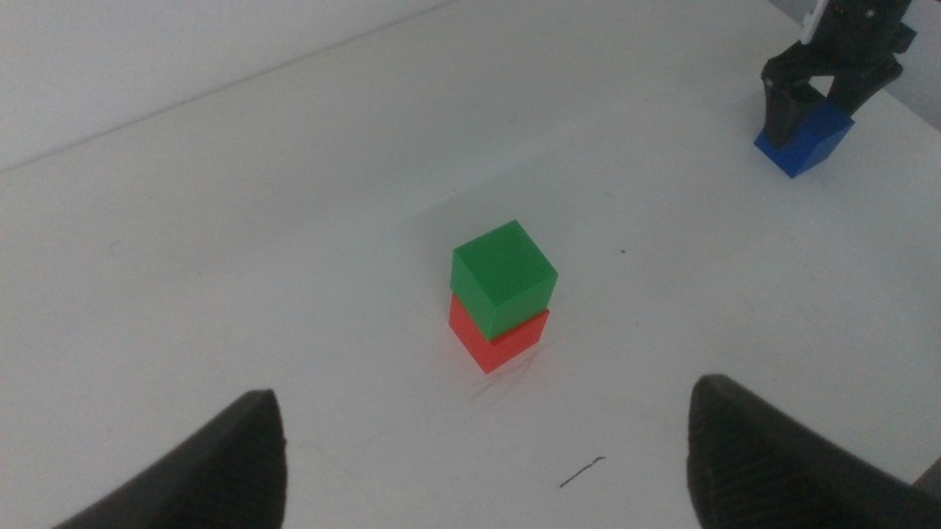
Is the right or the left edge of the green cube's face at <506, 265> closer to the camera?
left
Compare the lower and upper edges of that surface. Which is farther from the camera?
upper
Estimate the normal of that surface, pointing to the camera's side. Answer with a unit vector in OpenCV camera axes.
(0.08, -0.47, -0.88)
